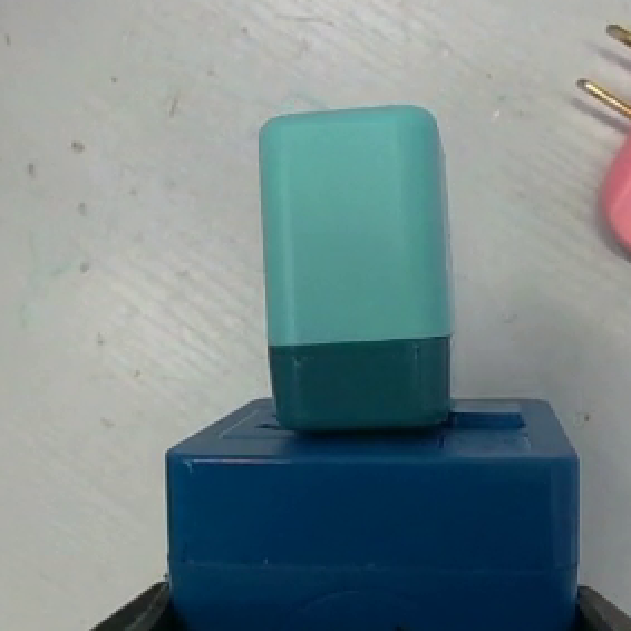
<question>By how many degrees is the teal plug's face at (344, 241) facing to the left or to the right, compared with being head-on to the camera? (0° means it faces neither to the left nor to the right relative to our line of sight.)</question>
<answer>6° left</answer>
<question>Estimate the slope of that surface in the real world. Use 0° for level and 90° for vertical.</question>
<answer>7°</answer>
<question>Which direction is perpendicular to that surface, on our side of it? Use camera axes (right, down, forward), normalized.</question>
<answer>[-0.14, -0.02, -0.99]</answer>
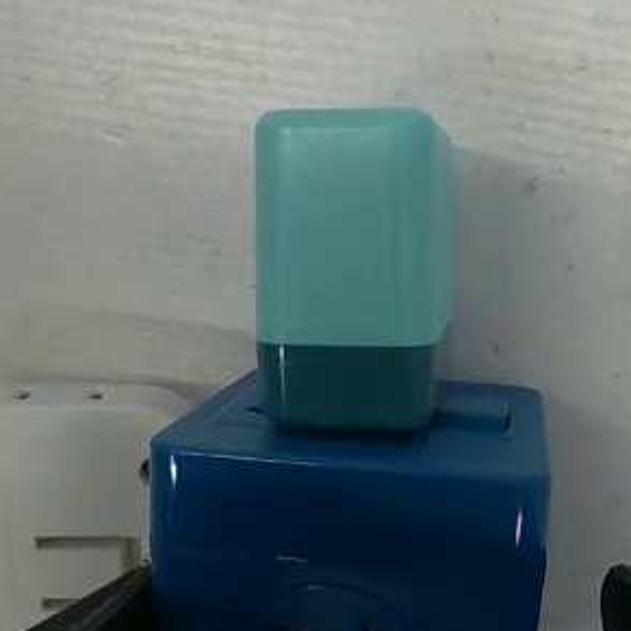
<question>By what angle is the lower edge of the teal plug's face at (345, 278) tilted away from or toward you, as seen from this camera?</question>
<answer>4° away</answer>
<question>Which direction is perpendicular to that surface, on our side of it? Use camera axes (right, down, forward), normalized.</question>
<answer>[-0.22, 0.11, -0.97]</answer>
